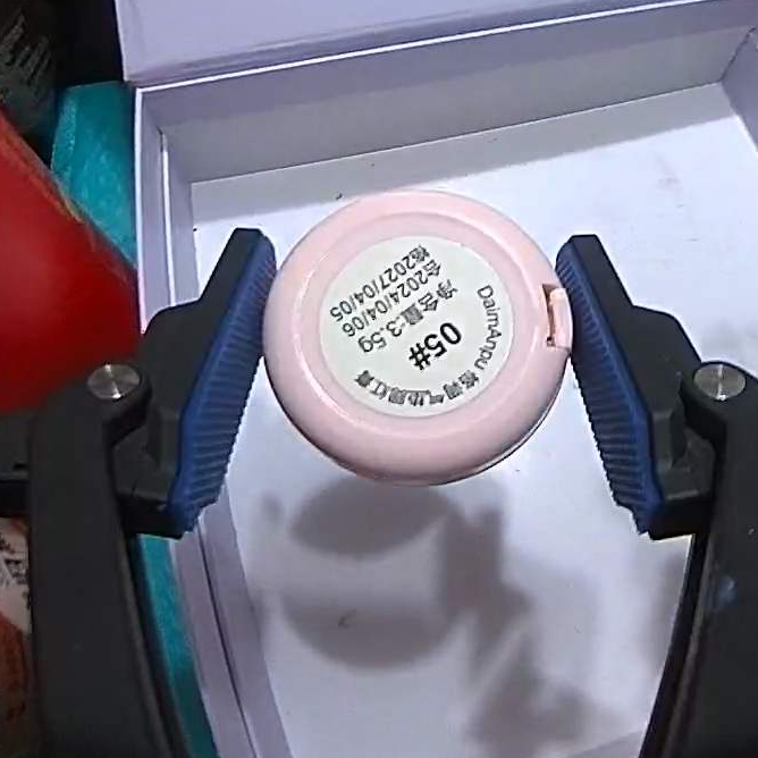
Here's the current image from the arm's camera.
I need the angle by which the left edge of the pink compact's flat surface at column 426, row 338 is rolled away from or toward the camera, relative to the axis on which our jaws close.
away by 2°

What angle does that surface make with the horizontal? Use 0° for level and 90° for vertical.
3°

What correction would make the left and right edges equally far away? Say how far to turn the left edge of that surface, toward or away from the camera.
0°

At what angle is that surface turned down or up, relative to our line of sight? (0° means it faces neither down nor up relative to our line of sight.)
up by 16°

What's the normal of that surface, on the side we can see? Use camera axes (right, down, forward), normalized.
[-0.07, -0.21, -0.98]

